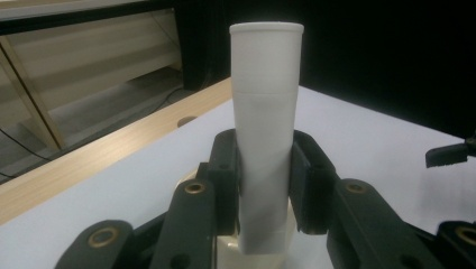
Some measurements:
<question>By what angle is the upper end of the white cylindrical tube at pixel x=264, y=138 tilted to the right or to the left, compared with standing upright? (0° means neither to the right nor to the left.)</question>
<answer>5° left</answer>
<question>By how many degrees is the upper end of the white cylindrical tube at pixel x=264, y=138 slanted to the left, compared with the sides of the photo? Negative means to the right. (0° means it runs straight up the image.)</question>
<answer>-2</answer>
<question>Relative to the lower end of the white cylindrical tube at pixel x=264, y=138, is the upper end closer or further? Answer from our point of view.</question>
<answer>closer</answer>
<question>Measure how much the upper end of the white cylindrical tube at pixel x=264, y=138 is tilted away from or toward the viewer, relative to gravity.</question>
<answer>21° away</answer>
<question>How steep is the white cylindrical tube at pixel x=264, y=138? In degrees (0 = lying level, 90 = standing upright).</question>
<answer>69°</answer>
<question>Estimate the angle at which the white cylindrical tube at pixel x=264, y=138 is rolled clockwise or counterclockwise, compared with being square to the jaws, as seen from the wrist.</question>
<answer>0°</answer>
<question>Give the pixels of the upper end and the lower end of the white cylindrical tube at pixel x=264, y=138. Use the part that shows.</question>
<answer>x=267, y=23 and x=260, y=255</answer>
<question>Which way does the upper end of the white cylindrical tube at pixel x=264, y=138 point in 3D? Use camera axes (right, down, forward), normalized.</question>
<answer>(0.00, -0.96, -0.29)</answer>
